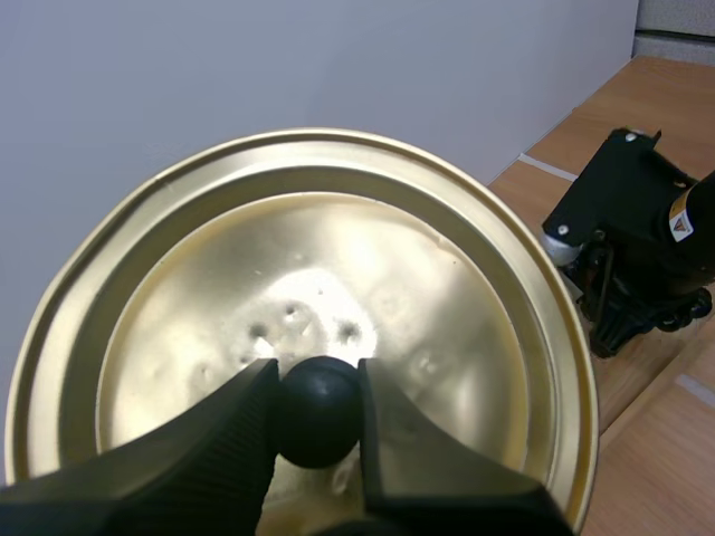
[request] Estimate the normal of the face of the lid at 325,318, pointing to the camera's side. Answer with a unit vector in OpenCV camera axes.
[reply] x=0.00, y=-0.18, z=-0.98
